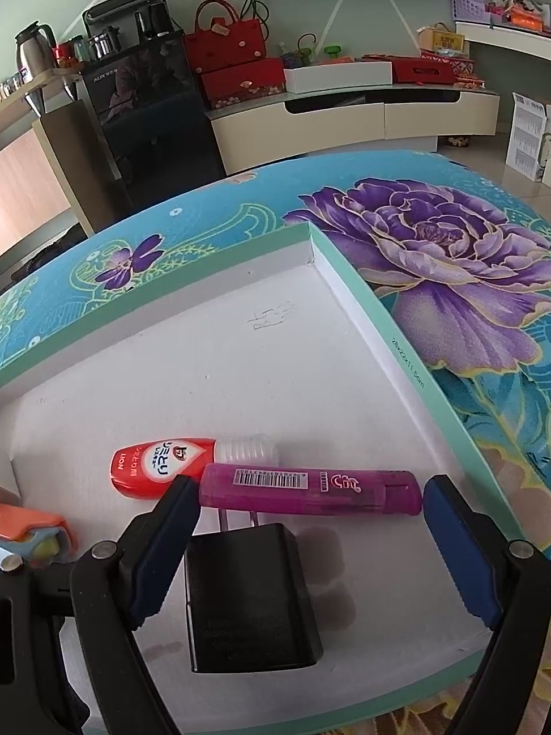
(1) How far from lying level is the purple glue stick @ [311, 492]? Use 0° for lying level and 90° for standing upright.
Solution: 13 degrees.
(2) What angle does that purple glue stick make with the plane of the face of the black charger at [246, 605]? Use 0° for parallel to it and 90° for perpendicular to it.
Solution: 12 degrees.
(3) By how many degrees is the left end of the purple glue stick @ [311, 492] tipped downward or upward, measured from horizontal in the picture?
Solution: Up by 1 degree.
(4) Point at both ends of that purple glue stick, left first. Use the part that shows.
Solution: [199, 487] and [422, 490]
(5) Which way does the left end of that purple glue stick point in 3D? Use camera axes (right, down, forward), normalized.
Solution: (-1.00, -0.04, 0.03)
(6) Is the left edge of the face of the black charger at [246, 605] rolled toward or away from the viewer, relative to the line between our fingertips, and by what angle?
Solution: Away by 8 degrees.
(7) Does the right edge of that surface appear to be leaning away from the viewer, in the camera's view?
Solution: No.
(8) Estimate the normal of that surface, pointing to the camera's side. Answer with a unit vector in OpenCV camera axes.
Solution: (-0.21, -0.63, -0.75)
